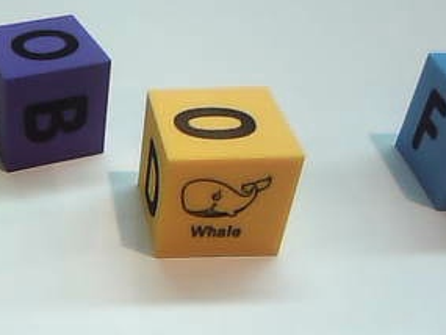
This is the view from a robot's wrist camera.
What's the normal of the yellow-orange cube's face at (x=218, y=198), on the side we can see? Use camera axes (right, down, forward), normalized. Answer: (0.16, 0.60, -0.79)
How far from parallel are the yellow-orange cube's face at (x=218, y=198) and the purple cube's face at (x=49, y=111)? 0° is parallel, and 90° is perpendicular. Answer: 20°
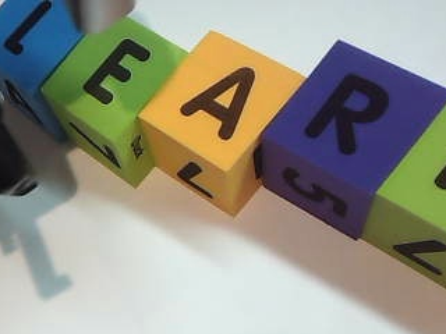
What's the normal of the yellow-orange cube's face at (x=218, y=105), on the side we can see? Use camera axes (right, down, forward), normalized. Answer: (-0.09, -0.41, -0.91)
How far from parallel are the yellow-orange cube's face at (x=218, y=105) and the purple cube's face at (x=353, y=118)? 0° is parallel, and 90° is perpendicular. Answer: 1°
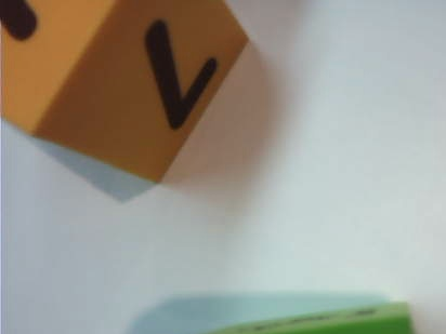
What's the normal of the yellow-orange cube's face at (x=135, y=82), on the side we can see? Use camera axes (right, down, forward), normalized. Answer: (0.77, 0.49, -0.41)
